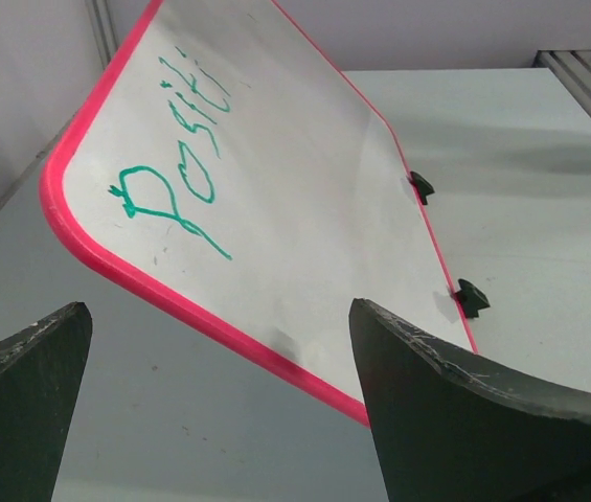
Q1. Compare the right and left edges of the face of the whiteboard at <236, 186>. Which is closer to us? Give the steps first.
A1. Normal (right, down, forward): [0.74, -0.50, -0.44]
Result: the left edge

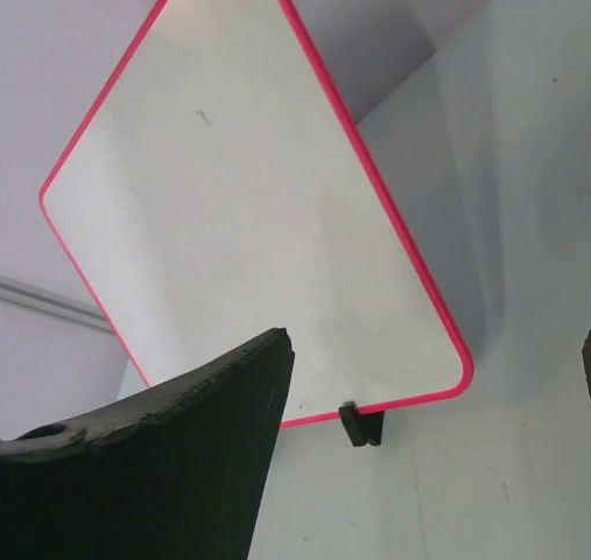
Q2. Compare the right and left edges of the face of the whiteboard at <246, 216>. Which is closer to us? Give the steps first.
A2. Normal (right, down, forward): [-0.70, 0.39, -0.60]
Result: the right edge

